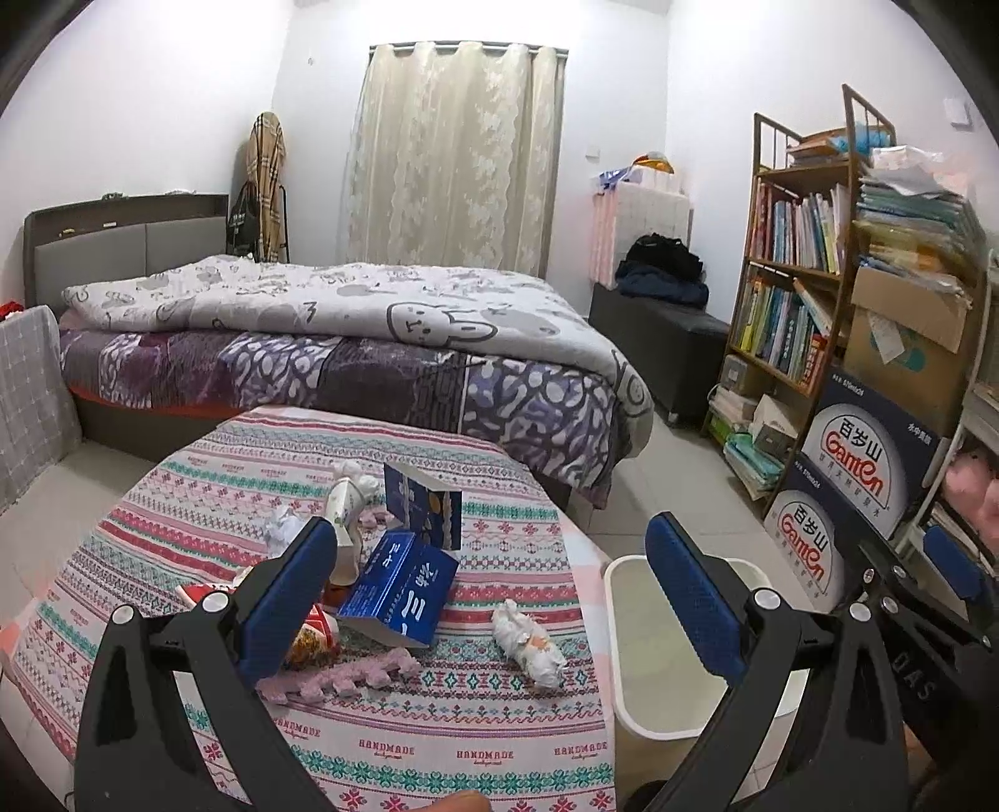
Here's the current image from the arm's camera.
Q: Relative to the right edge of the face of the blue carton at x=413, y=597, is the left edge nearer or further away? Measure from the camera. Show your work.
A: Normal (right, down, forward): x=0.67, y=-0.63, z=-0.40
Result: nearer
